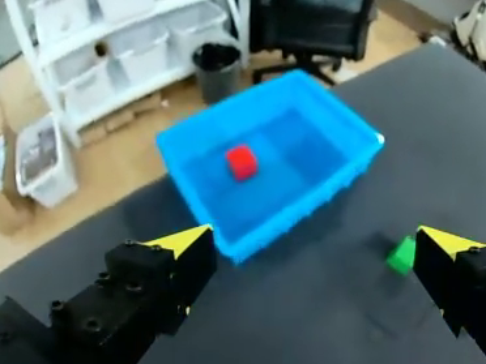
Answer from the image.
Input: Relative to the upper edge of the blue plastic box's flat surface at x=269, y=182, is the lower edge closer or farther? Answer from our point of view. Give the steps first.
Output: Normal (right, down, forward): [-0.04, -0.48, -0.88]
Result: closer
